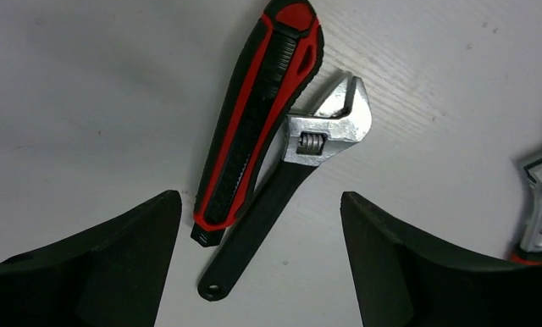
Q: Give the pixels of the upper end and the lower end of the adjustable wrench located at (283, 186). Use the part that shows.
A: (363, 80) and (201, 296)
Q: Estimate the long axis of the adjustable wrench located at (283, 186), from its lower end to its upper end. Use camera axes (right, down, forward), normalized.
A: x=0.54, y=-0.76, z=-0.35
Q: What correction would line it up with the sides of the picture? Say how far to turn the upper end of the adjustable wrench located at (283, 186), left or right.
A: turn it 37 degrees left
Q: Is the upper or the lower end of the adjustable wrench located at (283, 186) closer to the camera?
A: upper
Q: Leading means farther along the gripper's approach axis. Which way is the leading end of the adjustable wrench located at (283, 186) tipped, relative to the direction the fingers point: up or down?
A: up
